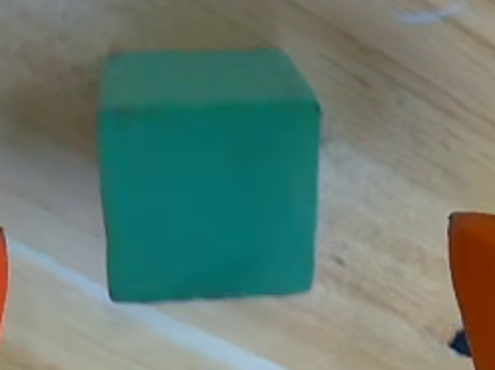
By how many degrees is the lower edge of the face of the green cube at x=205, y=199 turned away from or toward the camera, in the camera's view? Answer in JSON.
{"direction": "away", "degrees": 23}
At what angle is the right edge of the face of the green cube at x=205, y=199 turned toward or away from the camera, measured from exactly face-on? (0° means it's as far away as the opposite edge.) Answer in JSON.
{"direction": "away", "degrees": 5}
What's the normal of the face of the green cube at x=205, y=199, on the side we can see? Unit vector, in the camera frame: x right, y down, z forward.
x=0.13, y=0.37, z=-0.92
